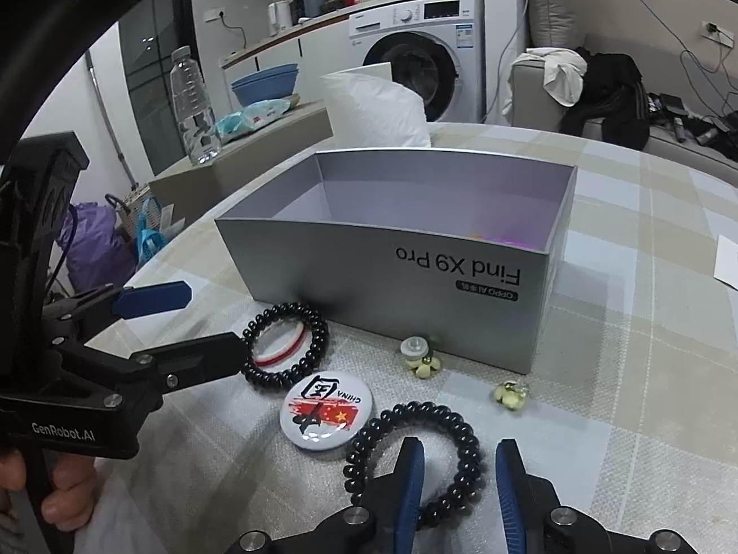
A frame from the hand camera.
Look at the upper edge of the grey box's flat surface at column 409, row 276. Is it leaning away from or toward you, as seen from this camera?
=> toward me
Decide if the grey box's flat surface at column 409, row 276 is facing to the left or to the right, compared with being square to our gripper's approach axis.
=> to the left
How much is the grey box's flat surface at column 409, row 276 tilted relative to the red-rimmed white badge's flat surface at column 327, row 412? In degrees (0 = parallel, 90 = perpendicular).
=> 85°
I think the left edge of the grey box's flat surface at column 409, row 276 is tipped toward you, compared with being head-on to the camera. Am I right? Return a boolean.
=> false
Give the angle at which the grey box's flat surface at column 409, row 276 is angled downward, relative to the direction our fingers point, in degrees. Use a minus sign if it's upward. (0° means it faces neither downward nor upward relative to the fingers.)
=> 37
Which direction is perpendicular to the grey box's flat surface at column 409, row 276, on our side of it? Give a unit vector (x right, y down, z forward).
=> [-0.53, 0.58, -0.61]
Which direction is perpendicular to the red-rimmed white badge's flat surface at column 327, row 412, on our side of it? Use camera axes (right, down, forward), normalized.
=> [-0.15, -0.84, -0.53]
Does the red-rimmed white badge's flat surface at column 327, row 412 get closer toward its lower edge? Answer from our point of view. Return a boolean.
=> true
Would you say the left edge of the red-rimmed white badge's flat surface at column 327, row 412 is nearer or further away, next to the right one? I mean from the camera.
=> further away
